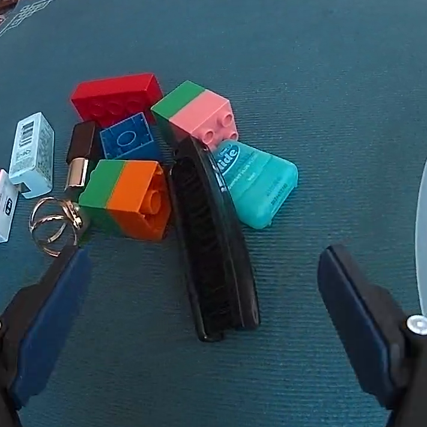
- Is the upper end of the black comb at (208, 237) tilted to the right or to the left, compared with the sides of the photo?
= to the left
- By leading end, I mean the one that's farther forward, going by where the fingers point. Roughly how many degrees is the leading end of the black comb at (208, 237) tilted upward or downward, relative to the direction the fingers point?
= 39° upward
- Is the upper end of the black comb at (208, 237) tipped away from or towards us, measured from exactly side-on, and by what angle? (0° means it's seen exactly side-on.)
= 25° away from us
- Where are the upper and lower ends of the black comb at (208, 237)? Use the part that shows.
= (185, 136) and (232, 336)
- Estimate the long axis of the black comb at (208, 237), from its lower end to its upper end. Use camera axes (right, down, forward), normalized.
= [-0.22, -0.87, 0.45]
